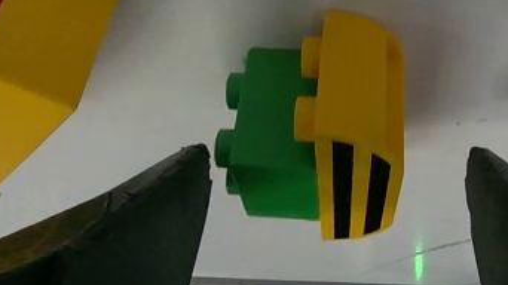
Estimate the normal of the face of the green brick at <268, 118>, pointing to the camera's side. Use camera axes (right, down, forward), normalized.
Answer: (-0.19, -0.37, -0.91)
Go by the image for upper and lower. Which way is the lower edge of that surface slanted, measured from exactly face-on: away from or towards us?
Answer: Towards.
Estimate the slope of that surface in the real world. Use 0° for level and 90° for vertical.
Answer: 84°.
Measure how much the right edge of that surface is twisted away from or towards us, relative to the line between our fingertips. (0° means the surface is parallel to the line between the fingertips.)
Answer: Towards by 1°.
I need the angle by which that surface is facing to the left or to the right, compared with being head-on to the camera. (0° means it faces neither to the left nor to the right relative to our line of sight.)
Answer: Left by 10°.
